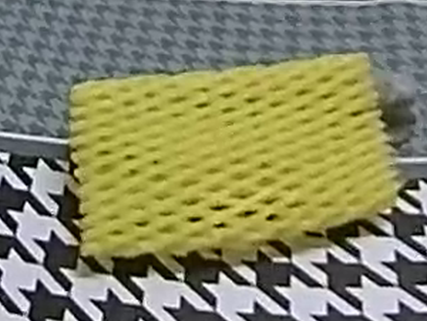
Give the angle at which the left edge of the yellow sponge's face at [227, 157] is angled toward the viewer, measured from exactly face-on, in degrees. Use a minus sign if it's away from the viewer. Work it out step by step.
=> Normal (right, down, forward): x=0.06, y=-0.36, z=-0.93
Result: 4
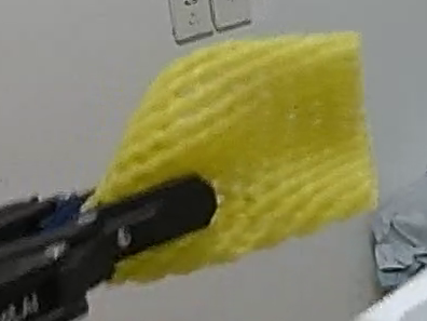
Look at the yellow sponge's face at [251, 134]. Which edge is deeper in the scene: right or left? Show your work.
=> Normal (right, down, forward): x=0.08, y=0.16, z=-0.98
Result: The right edge.
